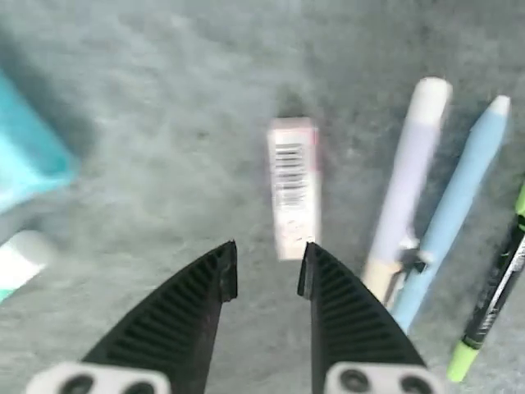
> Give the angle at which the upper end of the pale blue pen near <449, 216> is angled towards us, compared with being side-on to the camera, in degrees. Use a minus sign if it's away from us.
24
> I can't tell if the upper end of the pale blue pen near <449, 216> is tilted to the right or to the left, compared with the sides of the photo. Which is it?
To the right.
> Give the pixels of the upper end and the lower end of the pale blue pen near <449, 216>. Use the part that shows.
<505, 96> and <398, 327>
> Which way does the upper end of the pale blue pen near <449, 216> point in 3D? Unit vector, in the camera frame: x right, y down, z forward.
x=0.16, y=-0.87, z=-0.46
